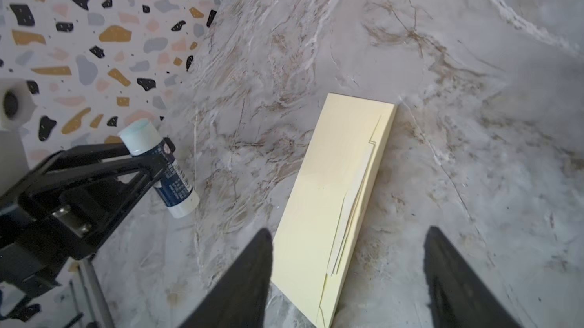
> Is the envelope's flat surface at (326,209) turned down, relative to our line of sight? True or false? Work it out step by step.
Normal (right, down, forward): (-0.71, -0.24, -0.67)
Result: False
